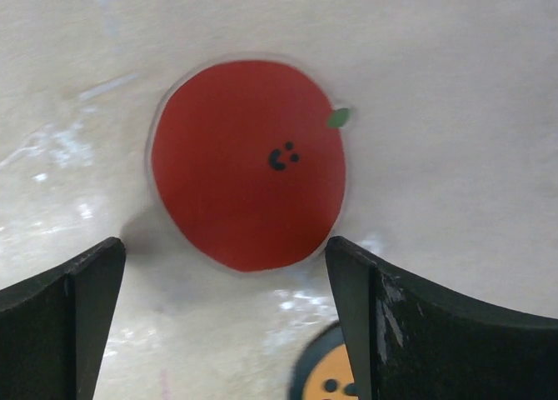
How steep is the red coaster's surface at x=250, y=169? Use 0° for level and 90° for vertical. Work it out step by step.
Normal (right, down, forward): (0.13, 0.22, -0.97)
Up: (0.13, 0.22, -0.97)
Result: 0°
